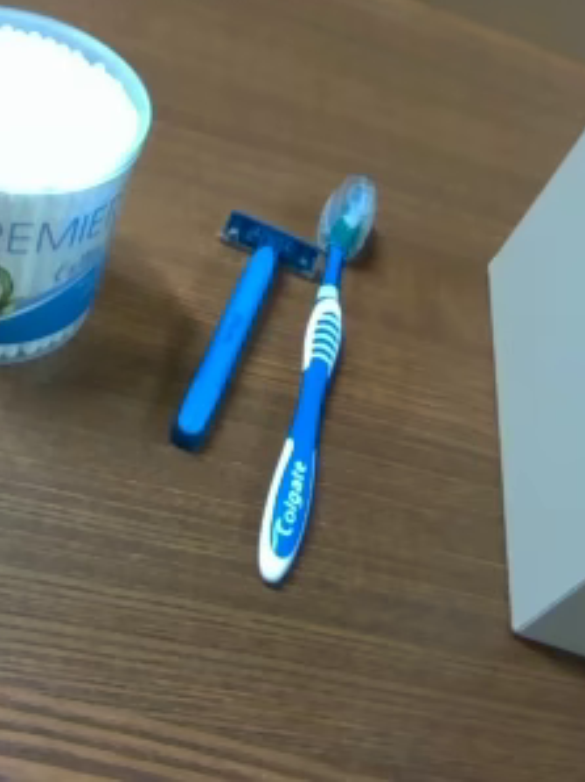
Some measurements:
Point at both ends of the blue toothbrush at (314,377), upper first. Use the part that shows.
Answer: (353,175) and (275,584)
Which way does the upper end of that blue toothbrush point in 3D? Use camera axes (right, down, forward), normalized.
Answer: [0.16, -0.74, 0.65]
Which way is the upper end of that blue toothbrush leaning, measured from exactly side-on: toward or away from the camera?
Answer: away from the camera
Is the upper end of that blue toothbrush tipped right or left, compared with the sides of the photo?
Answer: right
